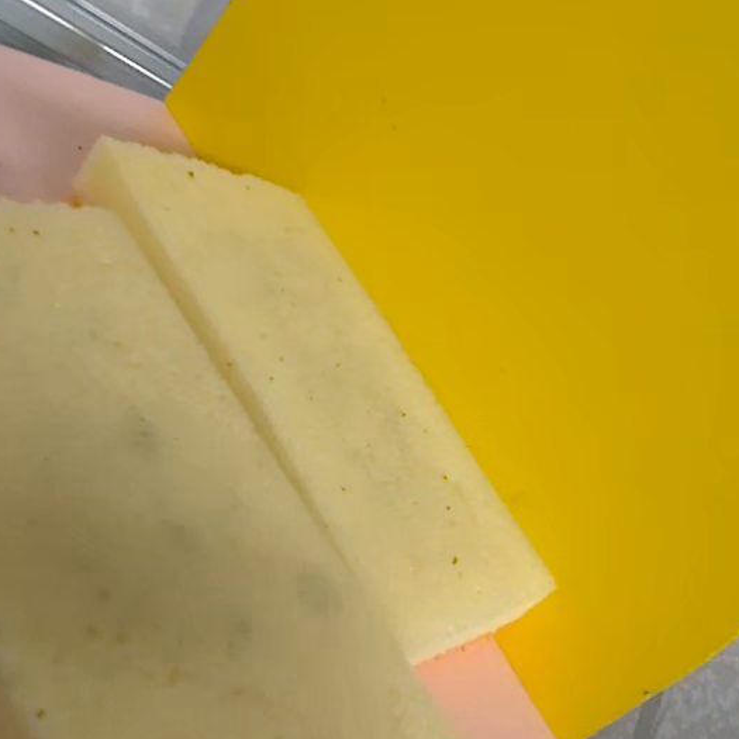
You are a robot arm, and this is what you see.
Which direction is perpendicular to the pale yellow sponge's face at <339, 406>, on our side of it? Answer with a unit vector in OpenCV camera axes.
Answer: (0.68, -0.61, -0.40)
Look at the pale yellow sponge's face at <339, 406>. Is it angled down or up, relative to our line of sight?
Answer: up
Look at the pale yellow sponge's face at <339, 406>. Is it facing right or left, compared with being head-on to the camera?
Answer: right
